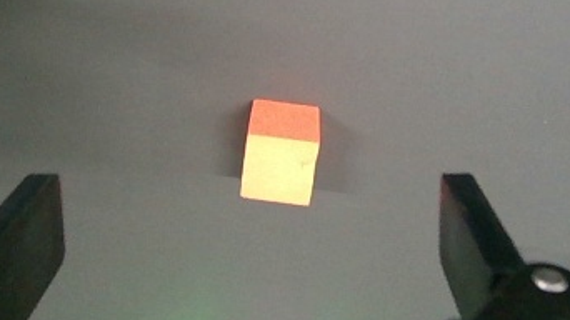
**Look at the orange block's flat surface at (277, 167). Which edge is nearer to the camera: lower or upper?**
upper

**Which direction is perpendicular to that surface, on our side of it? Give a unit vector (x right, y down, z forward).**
[-0.01, 0.53, -0.84]

